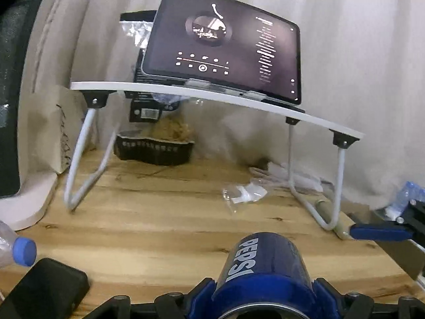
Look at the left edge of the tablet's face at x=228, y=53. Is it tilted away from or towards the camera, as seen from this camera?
Towards

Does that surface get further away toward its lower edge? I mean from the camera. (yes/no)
No

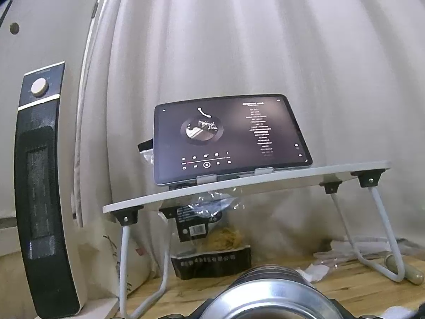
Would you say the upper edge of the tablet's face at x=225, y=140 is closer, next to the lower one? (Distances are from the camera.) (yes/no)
No

